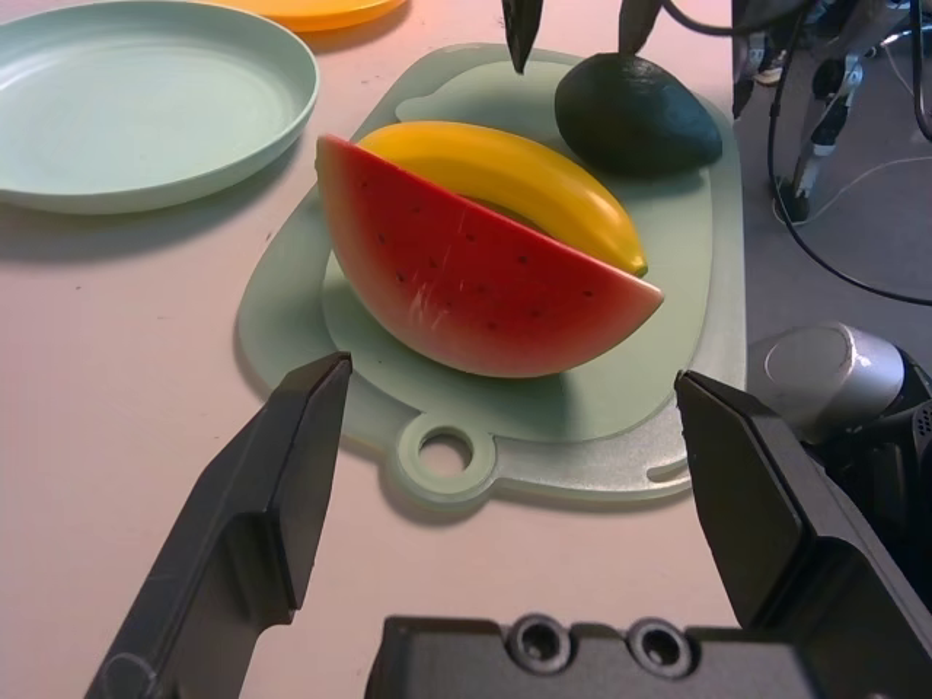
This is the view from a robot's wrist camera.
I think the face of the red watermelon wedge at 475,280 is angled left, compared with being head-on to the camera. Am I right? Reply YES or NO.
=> YES
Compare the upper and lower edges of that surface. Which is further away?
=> lower
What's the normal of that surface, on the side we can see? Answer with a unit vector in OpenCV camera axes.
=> [-0.37, 0.33, -0.87]
